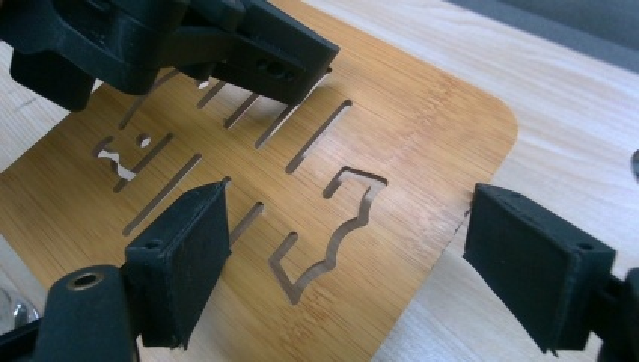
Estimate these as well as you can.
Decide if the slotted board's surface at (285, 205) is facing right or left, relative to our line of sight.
Left.
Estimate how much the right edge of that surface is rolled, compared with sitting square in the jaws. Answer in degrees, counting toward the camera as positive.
7
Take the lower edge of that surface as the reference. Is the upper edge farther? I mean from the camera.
Yes.
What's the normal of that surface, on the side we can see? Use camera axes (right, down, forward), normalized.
x=-0.12, y=-0.37, z=-0.92
